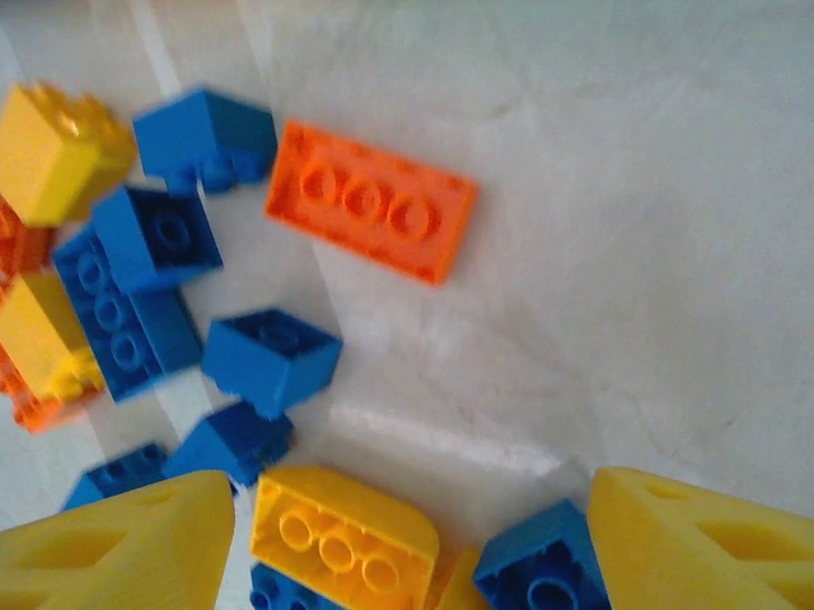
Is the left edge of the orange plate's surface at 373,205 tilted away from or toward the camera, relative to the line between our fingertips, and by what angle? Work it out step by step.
Normal (right, down, forward): [-0.36, 0.11, -0.92]
Line between the fingertips: [1.00, -0.01, 0.00]
Result: away by 21 degrees
